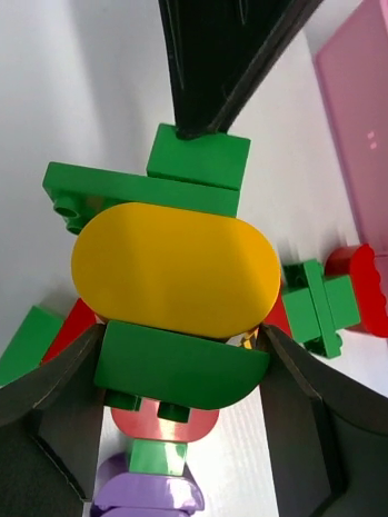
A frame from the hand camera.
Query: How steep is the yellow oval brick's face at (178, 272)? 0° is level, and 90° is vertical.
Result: 15°
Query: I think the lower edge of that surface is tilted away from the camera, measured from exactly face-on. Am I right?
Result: No
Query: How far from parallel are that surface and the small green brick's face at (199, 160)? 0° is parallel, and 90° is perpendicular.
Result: 2°
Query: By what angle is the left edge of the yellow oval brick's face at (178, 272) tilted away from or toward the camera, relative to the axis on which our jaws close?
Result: Toward by 1°
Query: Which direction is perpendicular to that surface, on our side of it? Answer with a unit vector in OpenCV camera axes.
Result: [0.03, -0.23, -0.97]
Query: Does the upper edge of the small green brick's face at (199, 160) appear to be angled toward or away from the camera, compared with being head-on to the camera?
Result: Away
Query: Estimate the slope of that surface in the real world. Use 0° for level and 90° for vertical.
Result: 16°
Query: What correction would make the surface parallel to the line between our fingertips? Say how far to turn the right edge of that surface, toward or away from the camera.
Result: Turn it away from the camera by 1°
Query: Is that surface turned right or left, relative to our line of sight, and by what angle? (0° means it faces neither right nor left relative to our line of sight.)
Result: Right by 1°
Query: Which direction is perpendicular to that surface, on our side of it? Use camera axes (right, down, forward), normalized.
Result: [0.00, -0.22, -0.97]
